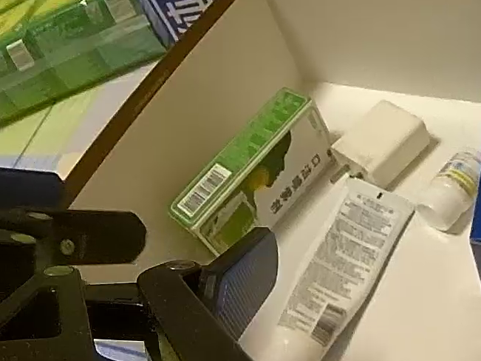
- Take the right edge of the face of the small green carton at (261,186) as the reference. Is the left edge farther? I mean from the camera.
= no
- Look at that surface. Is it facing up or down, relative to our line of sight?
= down
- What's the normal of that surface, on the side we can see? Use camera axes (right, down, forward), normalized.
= (0.59, 0.34, -0.73)
